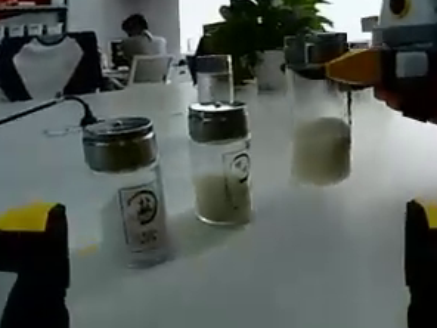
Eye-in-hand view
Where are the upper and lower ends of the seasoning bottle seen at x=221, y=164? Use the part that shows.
x=215, y=101 and x=228, y=226
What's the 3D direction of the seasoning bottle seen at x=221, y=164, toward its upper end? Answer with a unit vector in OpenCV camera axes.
(-0.09, -0.95, -0.30)
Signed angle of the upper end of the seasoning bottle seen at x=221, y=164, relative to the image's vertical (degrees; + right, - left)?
-6
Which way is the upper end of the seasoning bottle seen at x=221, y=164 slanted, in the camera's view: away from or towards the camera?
towards
